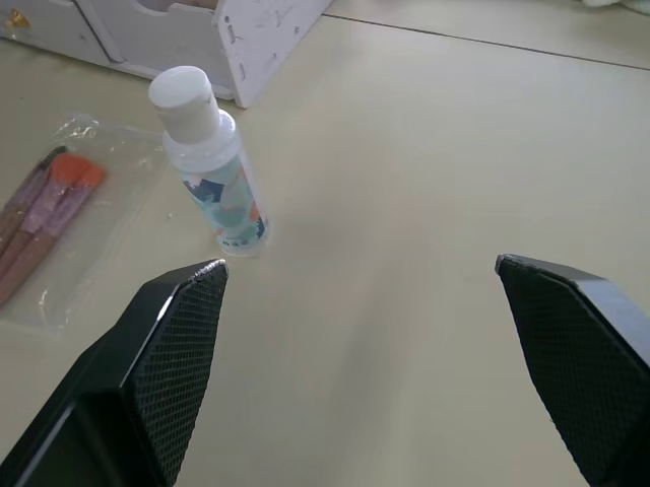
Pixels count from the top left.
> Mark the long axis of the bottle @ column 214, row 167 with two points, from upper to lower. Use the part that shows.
column 170, row 69 and column 253, row 254
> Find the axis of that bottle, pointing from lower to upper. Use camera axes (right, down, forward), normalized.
(-0.13, -0.62, -0.78)
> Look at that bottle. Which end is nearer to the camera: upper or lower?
the upper end
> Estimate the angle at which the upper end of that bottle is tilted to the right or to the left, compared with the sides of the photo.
24 degrees to the left
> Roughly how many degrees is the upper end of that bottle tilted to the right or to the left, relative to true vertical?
0 degrees
